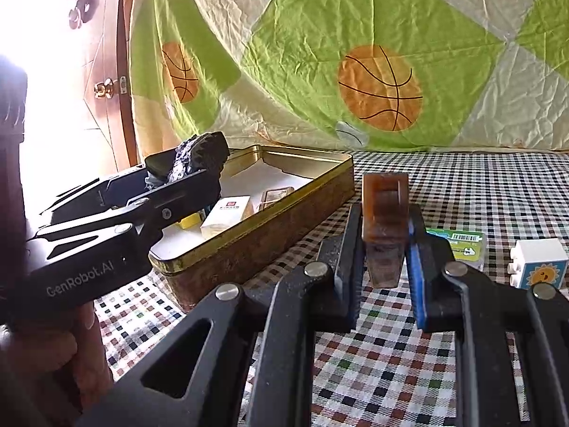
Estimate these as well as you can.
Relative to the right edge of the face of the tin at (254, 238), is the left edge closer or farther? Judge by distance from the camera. closer
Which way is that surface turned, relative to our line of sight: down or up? down
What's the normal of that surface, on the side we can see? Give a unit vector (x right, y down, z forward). (0.74, 0.17, -0.66)
